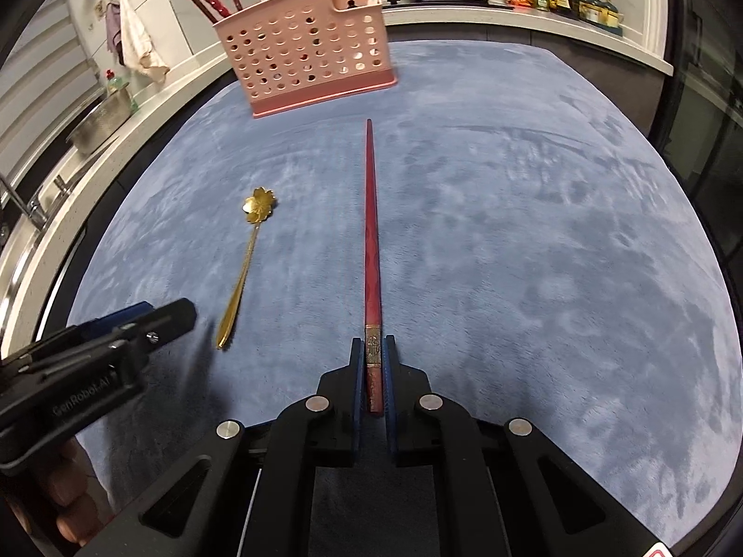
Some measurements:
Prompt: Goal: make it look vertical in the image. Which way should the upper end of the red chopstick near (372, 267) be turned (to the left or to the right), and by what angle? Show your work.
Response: Ends: upper (369, 119); lower (374, 415)
Result: turn it 1° to the right

